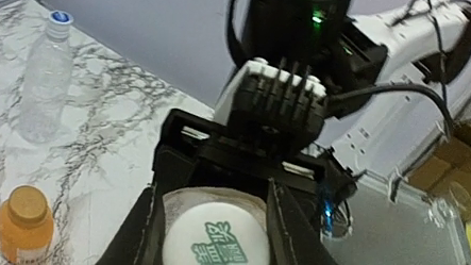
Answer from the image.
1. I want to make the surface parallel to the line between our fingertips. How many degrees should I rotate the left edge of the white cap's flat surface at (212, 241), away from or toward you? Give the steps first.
Normal (right, down, forward): x=0.15, y=-0.47, z=-0.87
Line between the fingertips: x=1.00, y=-0.02, z=0.04
Result: Turn it away from me by 7°.
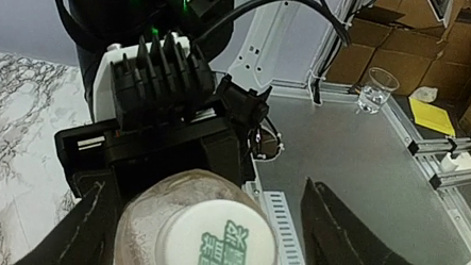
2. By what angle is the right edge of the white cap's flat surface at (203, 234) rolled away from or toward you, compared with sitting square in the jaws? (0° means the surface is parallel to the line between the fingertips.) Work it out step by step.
Normal (right, down, forward): x=0.03, y=-0.55, z=-0.83
Line between the fingertips: x=1.00, y=-0.03, z=0.06
Result: Toward by 1°.
